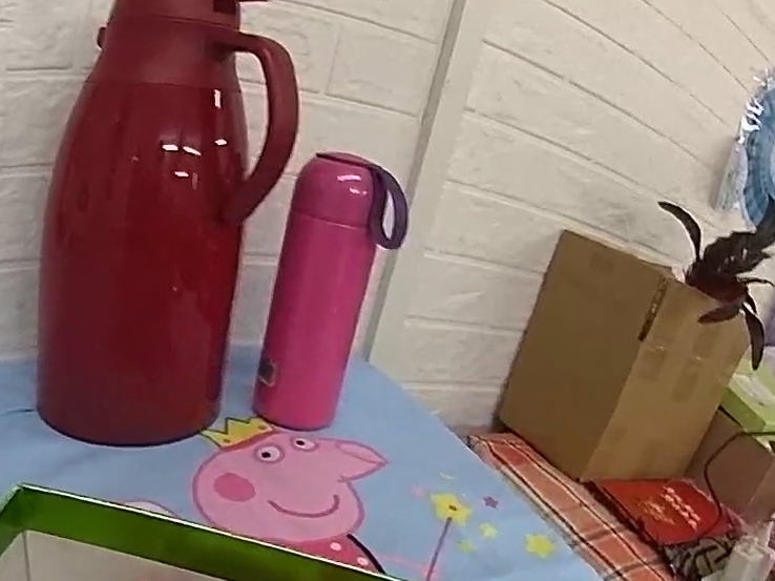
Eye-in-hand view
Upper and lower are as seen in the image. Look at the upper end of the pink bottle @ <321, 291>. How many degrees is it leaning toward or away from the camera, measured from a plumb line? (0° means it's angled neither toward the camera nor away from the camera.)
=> 0°
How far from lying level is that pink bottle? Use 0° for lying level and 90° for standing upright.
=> 89°
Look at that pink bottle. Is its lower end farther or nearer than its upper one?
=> farther
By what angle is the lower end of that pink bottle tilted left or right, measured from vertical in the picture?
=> 14° left
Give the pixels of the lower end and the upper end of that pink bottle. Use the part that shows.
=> <288, 428> and <354, 156>
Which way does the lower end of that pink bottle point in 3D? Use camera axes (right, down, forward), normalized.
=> x=-0.27, y=0.93, z=0.25
